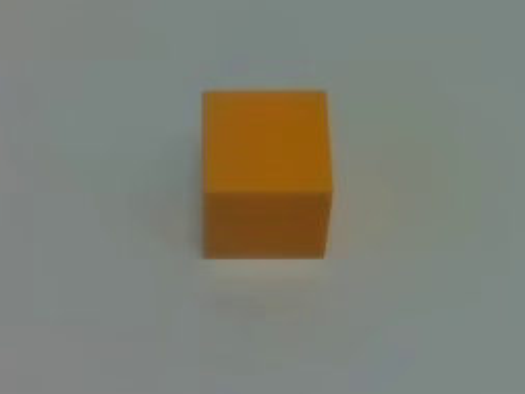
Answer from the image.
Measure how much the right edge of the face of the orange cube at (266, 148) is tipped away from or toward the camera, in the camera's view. away by 3 degrees
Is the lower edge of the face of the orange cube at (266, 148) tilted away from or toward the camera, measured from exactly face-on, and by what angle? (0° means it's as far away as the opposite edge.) toward by 38 degrees
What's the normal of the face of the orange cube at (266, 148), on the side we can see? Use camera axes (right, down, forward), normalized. (0.04, -0.59, -0.81)
